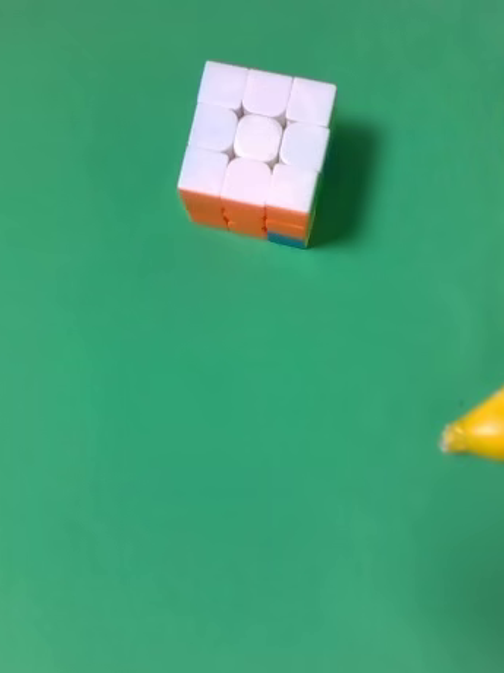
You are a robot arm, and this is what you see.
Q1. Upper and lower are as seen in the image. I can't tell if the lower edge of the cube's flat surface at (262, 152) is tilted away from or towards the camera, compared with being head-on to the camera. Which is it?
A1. Towards the camera

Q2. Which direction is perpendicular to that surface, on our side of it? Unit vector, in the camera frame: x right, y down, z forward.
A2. [-0.08, -0.12, -0.99]

